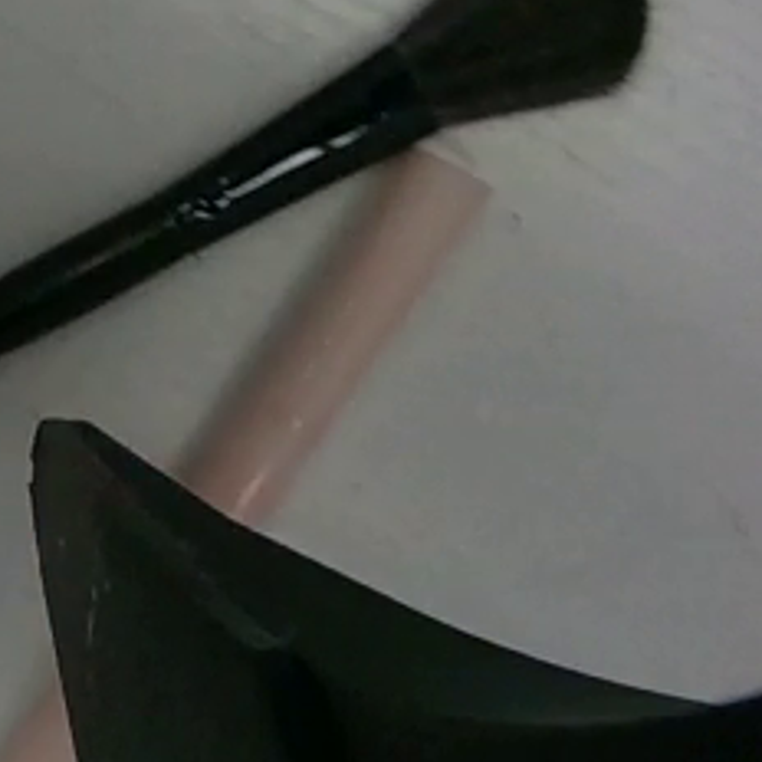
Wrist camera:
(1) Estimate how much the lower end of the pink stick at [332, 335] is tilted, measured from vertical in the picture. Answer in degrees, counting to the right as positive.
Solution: -34
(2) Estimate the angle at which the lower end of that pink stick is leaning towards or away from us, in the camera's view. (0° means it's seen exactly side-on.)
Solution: away from us by 8 degrees
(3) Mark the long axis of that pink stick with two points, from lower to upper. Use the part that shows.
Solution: [216, 508] and [452, 154]
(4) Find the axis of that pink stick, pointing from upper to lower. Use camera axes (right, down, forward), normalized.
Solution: x=-0.53, y=0.83, z=0.14
